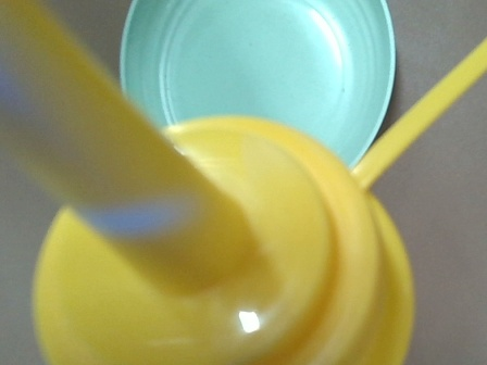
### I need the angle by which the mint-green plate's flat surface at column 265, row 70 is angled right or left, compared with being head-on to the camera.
21° left

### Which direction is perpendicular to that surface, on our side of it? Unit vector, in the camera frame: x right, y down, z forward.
[-0.40, -0.07, -0.91]

